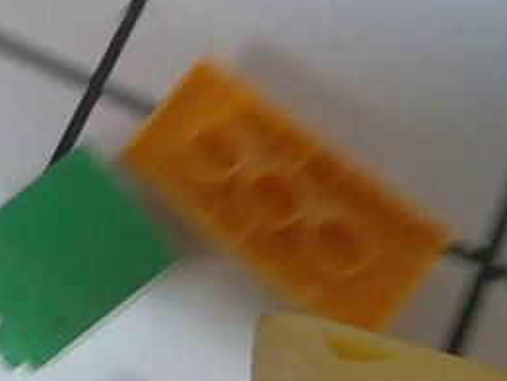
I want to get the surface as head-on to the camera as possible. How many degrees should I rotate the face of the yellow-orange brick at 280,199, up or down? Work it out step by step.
Normal (right, down, forward): x=0.06, y=-0.13, z=-0.99
Result: turn it down by 7°
